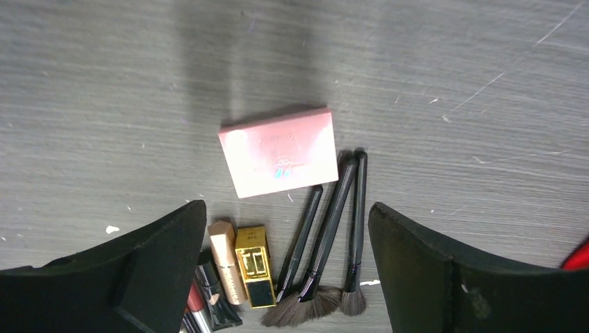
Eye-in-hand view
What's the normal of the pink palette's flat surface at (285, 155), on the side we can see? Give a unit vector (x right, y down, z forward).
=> [0.09, 0.46, -0.89]
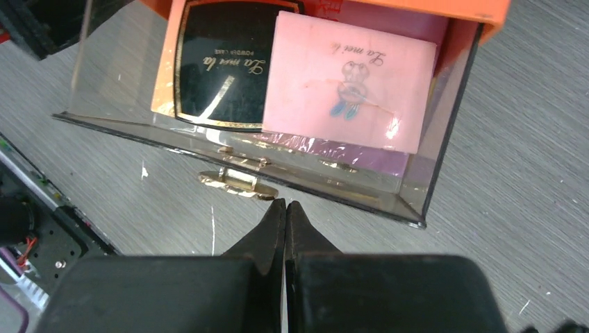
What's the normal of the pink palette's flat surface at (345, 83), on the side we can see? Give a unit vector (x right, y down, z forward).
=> [0.02, 0.07, -1.00]
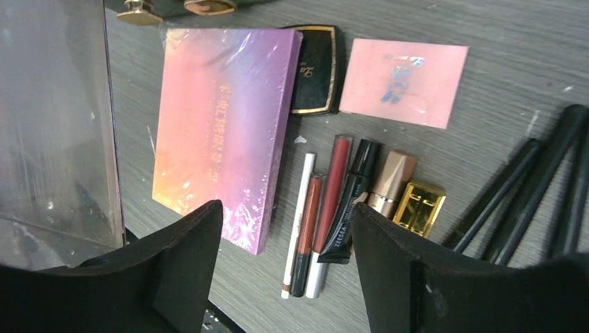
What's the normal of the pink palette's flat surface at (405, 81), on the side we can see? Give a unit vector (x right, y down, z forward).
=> [-0.43, 0.06, -0.90]
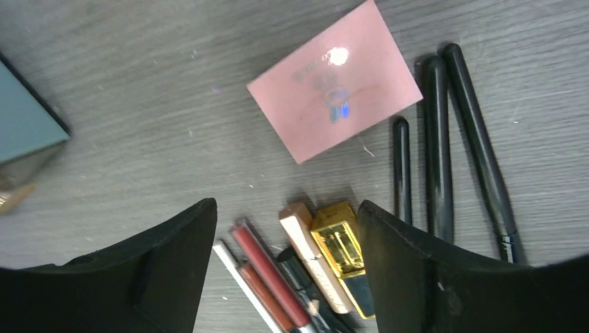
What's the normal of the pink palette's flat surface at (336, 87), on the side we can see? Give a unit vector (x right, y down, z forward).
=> [-0.23, 0.37, -0.90]
